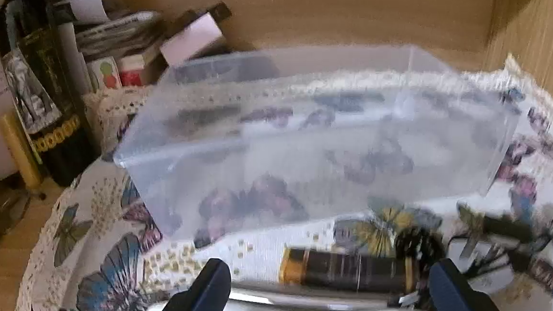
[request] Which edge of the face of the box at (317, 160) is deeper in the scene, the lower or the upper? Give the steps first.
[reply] Normal (right, down, forward): x=0.11, y=0.61, z=-0.78
Result: Lower
